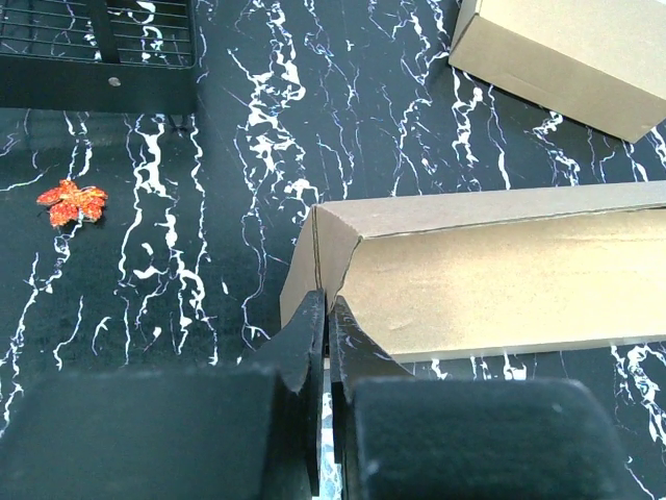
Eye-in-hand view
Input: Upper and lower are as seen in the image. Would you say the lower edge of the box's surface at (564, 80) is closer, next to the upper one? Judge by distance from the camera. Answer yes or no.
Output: No.
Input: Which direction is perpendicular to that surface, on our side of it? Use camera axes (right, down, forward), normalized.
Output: x=-0.25, y=0.81, z=-0.54
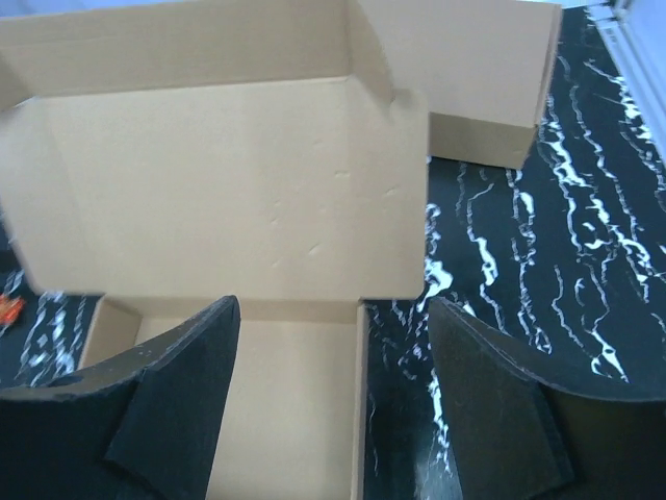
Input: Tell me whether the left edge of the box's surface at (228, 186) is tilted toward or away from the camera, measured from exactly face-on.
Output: Away.
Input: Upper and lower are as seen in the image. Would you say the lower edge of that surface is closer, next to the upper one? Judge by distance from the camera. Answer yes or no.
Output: No.
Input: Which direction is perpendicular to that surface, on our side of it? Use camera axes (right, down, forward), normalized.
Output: x=-0.16, y=0.42, z=-0.90
